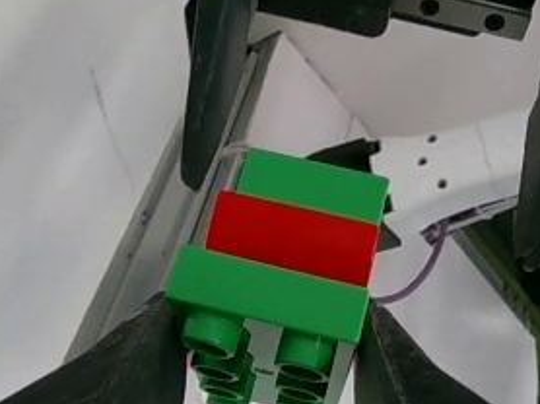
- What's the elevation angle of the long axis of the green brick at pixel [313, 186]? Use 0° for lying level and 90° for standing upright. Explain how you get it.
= Ends: left [239, 170]; right [386, 201]
Axis, right to left (right, down, forward): (-0.97, -0.21, 0.13)
Up: (0.75, -0.37, -0.55)
Result: 46°
